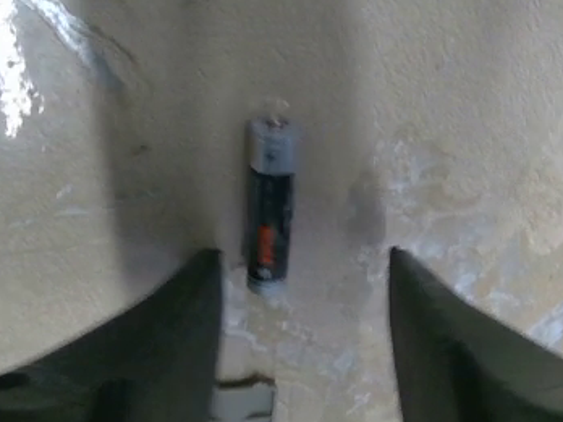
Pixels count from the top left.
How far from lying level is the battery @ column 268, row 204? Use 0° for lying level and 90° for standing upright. 1 degree.
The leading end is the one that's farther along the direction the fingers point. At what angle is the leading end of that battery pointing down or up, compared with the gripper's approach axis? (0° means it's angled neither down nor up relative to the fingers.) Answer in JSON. {"direction": "up", "degrees": 69}
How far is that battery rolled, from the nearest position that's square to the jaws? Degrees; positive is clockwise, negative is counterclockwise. 4
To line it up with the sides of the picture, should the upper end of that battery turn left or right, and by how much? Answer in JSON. {"turn": "left", "degrees": 3}
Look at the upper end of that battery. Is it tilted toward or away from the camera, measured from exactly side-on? Toward.
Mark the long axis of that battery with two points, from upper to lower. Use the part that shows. column 272, row 115 and column 264, row 293
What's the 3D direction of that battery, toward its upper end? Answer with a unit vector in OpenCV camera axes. [0.05, -0.85, -0.53]
